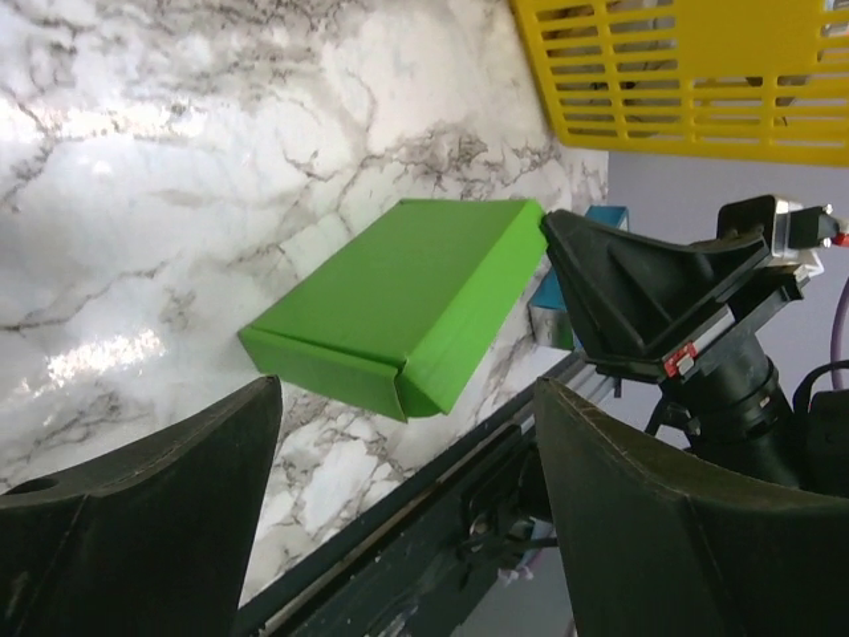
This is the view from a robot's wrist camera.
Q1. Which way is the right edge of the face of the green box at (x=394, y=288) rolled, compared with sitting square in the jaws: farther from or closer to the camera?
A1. Closer

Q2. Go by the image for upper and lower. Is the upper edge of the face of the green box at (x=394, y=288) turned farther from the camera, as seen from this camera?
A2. Yes

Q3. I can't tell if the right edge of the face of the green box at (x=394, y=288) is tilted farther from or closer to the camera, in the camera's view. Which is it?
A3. Closer

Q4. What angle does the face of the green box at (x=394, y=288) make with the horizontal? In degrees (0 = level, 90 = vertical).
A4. 89°

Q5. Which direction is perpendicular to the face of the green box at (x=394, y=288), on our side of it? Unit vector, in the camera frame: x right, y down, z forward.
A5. [-0.26, -0.79, -0.55]

